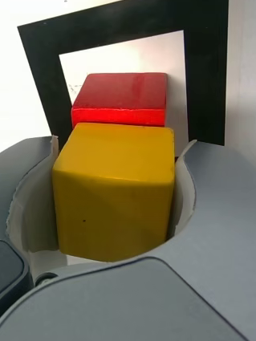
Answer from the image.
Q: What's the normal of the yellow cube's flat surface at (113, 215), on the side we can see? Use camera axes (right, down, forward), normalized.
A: (-0.09, 0.46, -0.89)
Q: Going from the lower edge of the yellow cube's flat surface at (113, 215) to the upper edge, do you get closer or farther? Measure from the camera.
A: Closer
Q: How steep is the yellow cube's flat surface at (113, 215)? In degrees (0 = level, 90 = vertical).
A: 10°
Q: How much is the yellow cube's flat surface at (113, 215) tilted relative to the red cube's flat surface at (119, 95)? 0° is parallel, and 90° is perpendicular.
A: 79°
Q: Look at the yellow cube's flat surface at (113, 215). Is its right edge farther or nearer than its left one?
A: Nearer
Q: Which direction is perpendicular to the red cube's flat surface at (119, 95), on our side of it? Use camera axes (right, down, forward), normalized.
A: (0.02, -0.79, -0.62)
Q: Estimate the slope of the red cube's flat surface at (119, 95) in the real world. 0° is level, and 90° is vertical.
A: 89°
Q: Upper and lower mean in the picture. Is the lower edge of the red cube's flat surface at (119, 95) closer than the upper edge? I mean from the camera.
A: Yes
